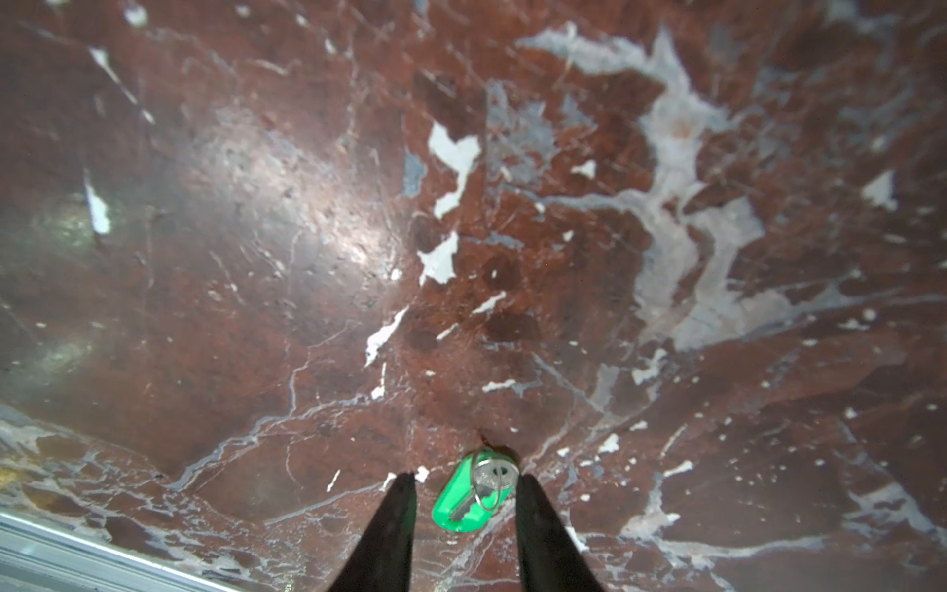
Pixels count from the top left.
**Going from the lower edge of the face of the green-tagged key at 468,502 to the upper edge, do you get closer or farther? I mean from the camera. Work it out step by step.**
Normal (right, down, forward): (-0.06, 0.50, -0.86)
Result: Closer

